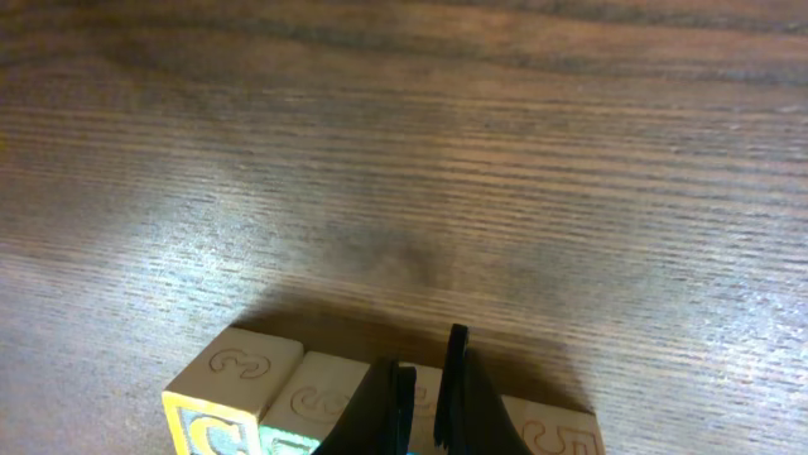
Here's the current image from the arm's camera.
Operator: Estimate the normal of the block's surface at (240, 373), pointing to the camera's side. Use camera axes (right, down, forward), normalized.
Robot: x=0.02, y=-0.89, z=-0.45
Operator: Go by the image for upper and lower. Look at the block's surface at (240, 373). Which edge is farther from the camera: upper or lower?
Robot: The upper edge.
